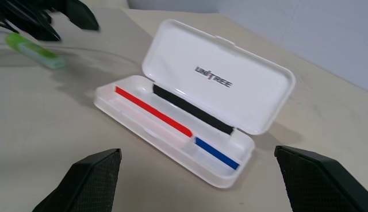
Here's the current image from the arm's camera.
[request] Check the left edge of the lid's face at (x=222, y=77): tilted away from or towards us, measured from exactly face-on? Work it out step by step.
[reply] Normal (right, down, forward): (-0.39, -0.04, -0.92)
Result: Away.
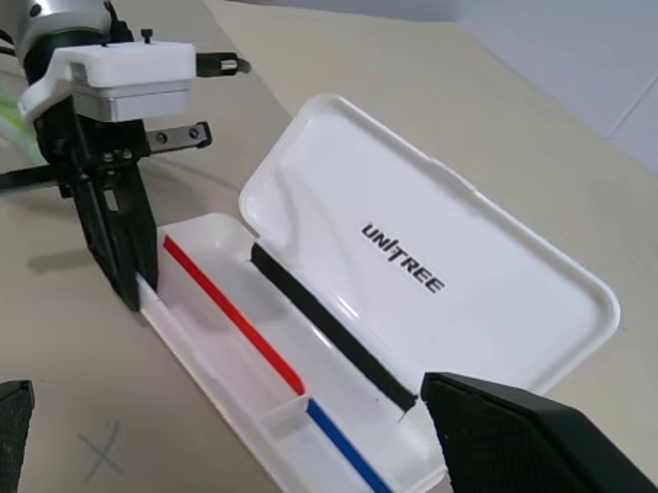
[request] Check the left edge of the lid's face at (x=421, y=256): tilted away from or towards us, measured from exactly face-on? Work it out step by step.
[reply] Normal (right, down, forward): (-0.36, -0.11, -0.93)
Result: Away.
